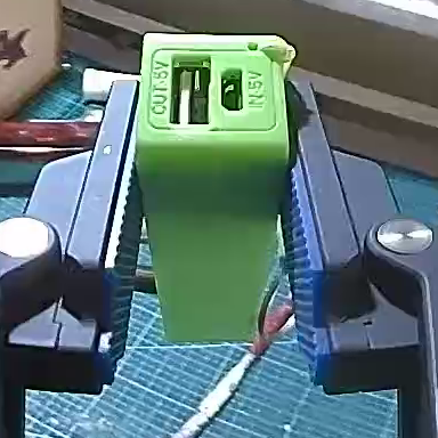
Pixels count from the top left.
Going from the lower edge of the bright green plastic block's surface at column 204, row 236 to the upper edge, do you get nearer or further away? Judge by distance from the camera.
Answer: Nearer.
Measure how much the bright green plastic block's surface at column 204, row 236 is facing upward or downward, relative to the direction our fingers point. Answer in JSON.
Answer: {"direction": "down", "degrees": 20}
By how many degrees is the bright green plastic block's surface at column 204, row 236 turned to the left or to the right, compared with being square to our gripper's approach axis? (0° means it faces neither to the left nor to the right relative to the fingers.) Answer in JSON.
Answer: {"direction": "right", "degrees": 3}
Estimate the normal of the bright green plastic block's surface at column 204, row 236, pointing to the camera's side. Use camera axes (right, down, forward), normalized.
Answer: [0.06, 0.86, -0.51]
